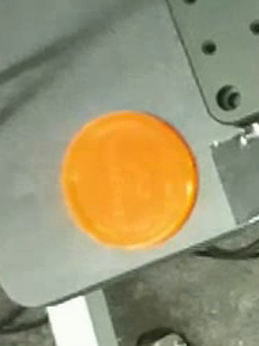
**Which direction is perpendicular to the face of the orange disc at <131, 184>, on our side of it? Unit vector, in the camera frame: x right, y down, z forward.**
[-0.50, -0.09, -0.86]

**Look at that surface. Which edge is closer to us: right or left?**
the right edge

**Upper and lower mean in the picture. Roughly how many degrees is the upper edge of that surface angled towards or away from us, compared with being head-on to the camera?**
5° away from us

